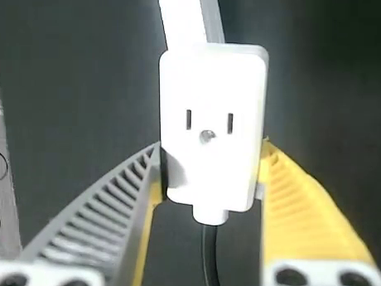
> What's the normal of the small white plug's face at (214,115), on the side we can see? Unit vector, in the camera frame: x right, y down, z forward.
[-0.23, 0.40, -0.89]
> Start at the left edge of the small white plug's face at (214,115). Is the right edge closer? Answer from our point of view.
yes
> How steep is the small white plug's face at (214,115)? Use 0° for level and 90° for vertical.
13°
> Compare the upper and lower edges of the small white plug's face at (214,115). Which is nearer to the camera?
upper
